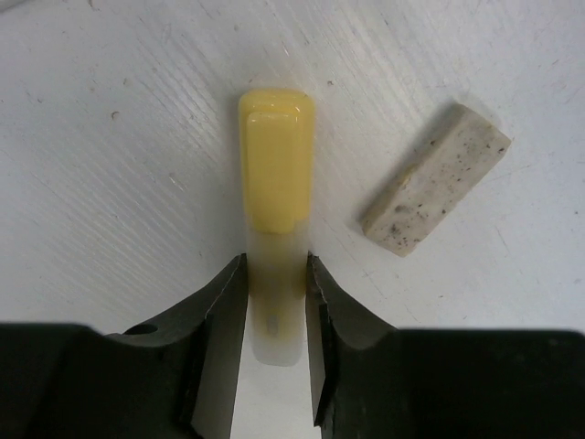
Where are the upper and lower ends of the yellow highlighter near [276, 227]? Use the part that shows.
[274, 89] and [278, 365]

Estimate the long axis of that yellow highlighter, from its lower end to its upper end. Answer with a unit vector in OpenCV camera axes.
(0.01, -0.86, -0.51)

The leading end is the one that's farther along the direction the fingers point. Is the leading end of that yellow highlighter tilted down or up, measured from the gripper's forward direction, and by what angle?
Up by 71°.

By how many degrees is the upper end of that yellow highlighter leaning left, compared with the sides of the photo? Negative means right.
1

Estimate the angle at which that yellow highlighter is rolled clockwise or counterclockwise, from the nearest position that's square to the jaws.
0°.

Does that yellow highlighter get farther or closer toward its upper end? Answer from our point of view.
Closer.

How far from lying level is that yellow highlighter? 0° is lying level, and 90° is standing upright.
2°.

